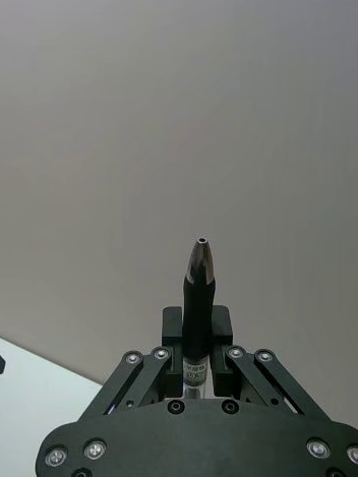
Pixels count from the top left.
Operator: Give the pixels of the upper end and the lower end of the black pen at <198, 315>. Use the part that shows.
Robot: <204, 237> and <191, 398>
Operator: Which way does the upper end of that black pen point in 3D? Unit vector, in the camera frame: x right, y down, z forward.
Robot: x=0.04, y=-0.90, z=-0.44
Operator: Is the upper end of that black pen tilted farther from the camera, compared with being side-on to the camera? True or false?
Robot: false
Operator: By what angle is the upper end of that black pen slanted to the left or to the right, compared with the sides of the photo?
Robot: right by 4°
